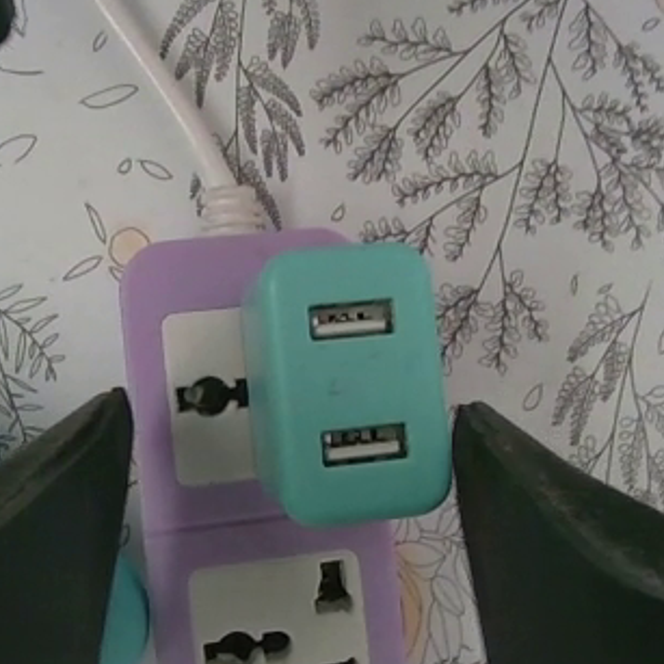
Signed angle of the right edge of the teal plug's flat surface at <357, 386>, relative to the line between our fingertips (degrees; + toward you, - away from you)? -9
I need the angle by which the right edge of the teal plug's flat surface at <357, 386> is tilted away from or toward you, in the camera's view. Away from me by 12 degrees
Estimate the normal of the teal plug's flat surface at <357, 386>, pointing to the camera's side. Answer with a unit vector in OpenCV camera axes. [0.19, -0.07, -0.98]
